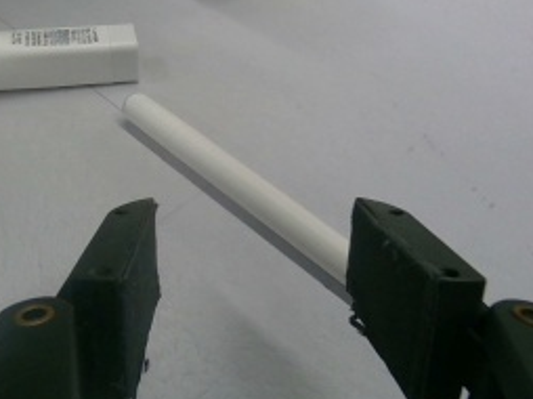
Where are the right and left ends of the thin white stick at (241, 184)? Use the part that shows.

(356, 270) and (127, 99)

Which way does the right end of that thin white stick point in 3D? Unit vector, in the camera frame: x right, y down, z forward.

(0.76, 0.57, -0.31)

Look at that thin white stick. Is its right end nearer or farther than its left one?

Nearer.

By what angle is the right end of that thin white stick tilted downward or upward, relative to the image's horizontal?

Down by 37 degrees.

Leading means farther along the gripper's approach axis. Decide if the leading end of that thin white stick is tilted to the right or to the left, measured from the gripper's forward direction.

Left.

